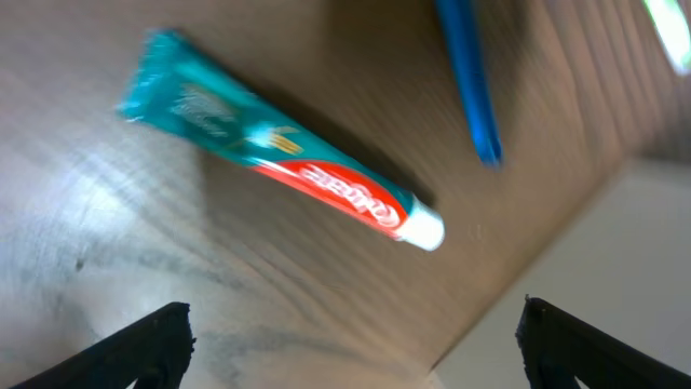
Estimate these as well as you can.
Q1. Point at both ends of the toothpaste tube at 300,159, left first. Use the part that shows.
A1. 132,69 and 444,237

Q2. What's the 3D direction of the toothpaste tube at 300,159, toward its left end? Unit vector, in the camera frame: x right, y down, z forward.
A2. x=-0.83, y=-0.44, z=-0.35

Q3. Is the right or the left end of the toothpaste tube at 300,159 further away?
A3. Right

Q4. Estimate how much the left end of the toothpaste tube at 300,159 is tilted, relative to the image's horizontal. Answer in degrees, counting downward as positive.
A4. -28

